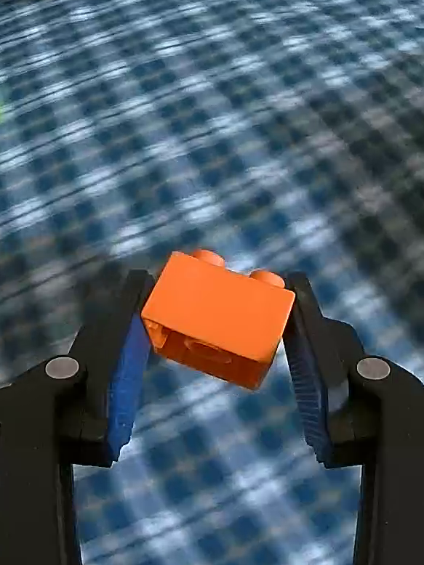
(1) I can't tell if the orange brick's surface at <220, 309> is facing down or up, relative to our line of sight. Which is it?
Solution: up
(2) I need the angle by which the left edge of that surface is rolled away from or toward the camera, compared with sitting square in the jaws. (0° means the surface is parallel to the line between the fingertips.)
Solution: toward by 6°
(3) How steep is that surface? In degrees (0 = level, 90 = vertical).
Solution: 7°
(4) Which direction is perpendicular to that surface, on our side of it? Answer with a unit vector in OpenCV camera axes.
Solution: x=0.12, y=-0.40, z=-0.91
